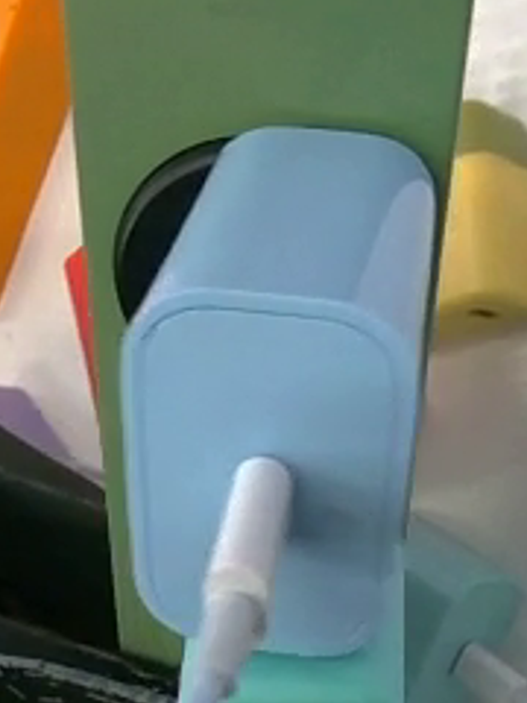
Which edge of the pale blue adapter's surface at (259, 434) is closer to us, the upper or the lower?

Upper

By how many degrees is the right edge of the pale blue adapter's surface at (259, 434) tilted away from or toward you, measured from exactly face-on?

8° toward

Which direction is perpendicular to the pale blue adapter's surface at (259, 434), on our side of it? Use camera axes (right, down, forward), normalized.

x=-0.12, y=0.39, z=-0.91

